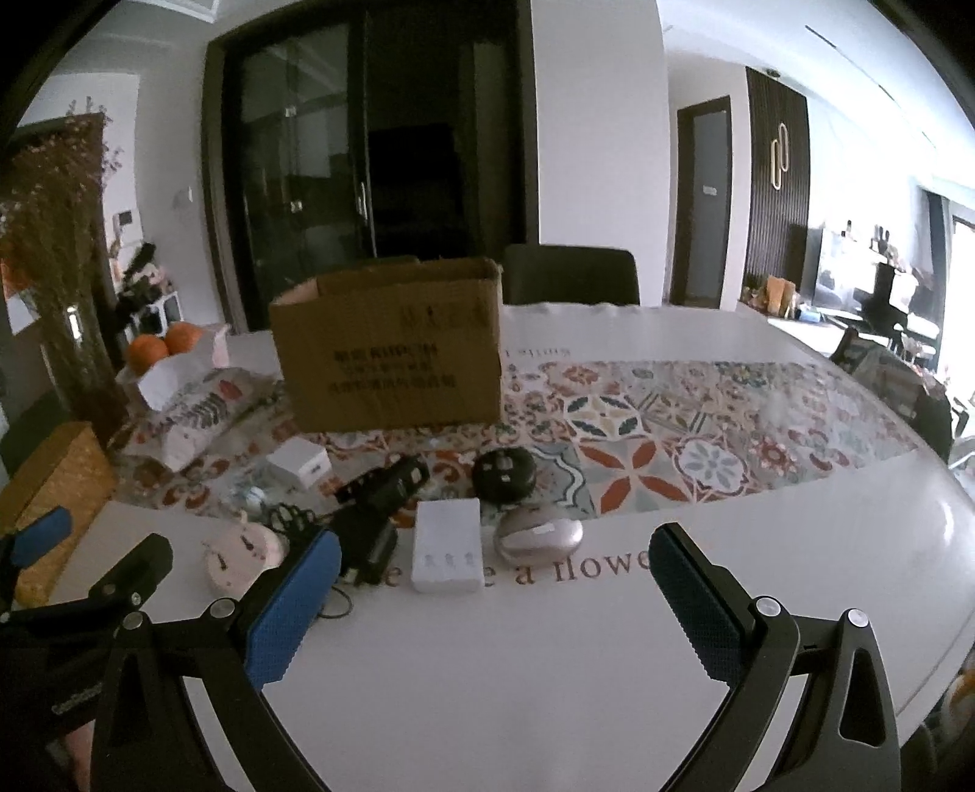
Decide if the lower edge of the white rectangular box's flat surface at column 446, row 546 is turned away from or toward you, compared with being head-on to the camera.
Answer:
Toward
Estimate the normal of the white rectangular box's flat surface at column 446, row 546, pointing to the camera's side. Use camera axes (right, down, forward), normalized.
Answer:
[-0.03, -0.86, -0.51]
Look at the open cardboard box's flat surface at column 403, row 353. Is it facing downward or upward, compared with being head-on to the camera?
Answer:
Down
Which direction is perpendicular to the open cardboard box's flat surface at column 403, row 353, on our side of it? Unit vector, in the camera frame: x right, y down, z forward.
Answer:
[0.02, 0.49, -0.87]
